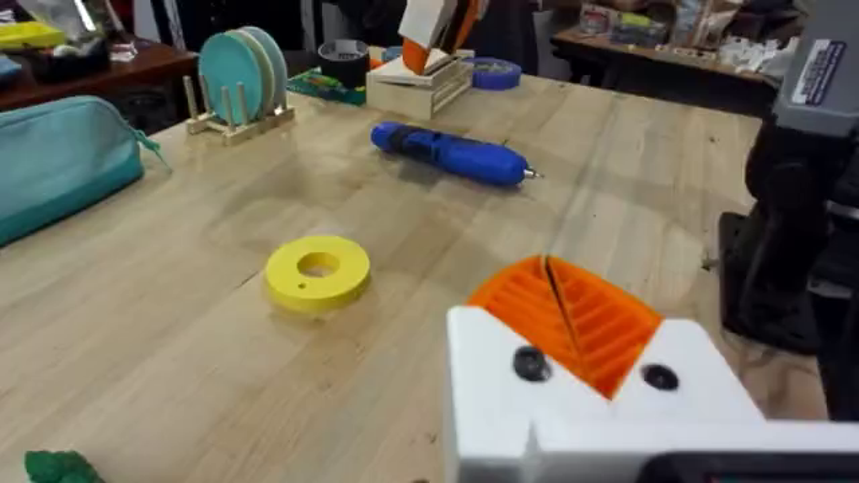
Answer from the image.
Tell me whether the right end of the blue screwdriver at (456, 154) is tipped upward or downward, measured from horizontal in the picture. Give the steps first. Ends: right (541, 177); left (371, 130)
Result: downward
